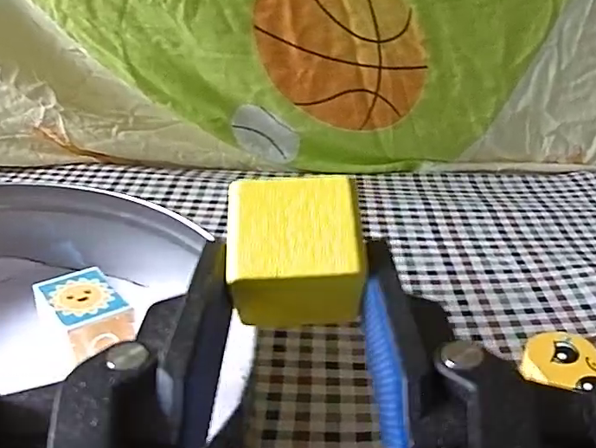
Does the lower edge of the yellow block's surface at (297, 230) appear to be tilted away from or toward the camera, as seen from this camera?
toward the camera
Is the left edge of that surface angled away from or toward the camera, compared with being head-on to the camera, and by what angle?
0°
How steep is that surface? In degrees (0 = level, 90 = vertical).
40°
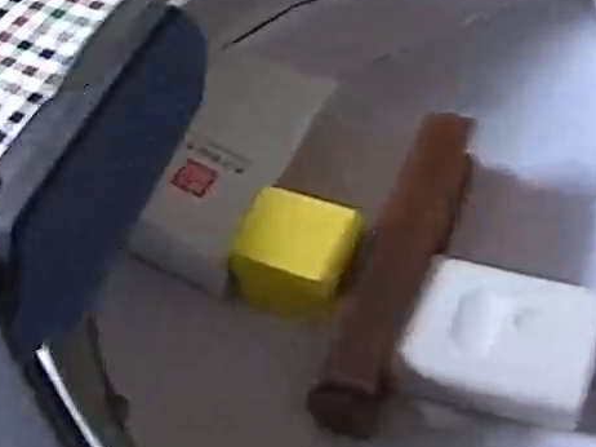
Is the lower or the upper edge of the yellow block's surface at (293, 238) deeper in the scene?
the upper edge
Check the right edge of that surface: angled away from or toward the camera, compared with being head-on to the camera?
toward the camera
